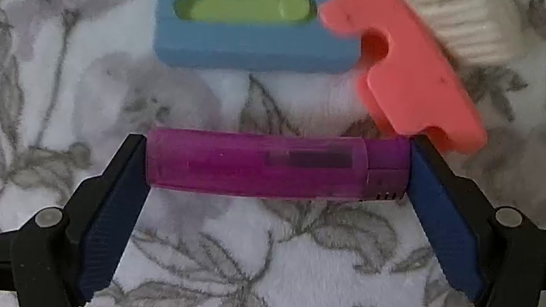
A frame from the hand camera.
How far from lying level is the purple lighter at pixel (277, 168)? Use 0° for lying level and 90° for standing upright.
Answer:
0°.
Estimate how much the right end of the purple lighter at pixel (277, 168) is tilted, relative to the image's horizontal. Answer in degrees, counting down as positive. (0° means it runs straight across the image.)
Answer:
2
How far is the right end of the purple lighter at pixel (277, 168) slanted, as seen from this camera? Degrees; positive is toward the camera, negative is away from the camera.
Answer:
-4
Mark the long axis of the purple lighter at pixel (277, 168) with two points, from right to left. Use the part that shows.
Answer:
(410, 168) and (145, 157)
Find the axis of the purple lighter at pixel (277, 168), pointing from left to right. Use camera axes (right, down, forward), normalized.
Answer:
x=1.00, y=0.05, z=0.04
